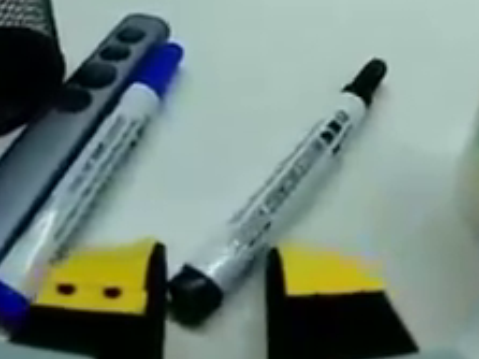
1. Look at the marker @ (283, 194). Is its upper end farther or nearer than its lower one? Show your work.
Ends: upper (385, 63); lower (172, 315)
Axis, lower to upper (right, down, forward): [0.59, -0.62, 0.51]
Result: Farther.
